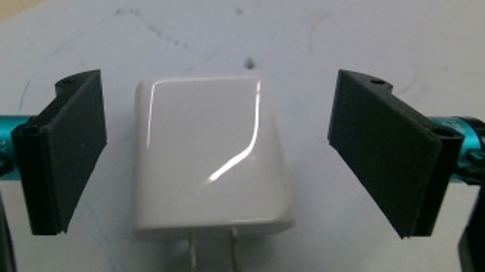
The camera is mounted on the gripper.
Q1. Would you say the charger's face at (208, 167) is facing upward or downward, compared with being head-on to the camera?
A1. Up.

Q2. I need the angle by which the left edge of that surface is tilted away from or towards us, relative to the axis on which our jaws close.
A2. 1 degree towards.

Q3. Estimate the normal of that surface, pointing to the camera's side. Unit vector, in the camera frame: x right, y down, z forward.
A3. (0.16, -0.37, -0.91)

